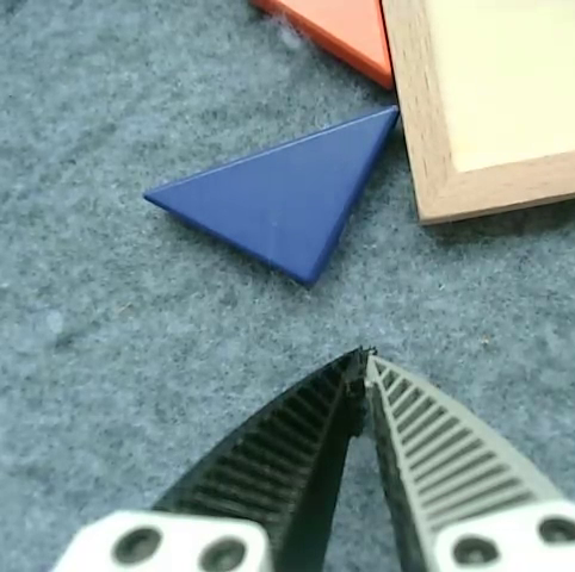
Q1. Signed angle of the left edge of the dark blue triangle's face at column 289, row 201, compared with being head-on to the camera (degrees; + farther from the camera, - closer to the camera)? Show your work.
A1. Normal (right, down, forward): (-0.23, -0.05, -0.97)
Result: 13

